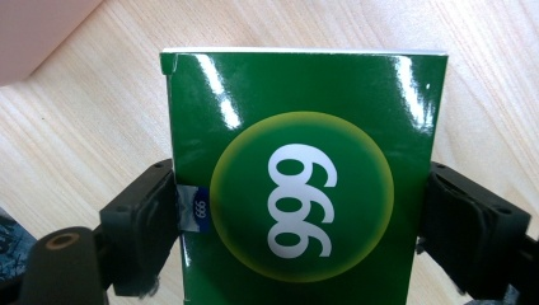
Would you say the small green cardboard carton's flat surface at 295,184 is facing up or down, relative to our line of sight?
down
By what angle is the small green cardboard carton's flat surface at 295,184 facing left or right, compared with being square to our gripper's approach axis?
left by 3°
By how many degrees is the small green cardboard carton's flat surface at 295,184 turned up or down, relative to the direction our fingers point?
up by 2°
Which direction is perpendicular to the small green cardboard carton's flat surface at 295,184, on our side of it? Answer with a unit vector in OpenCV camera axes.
(-0.04, 0.27, -0.96)
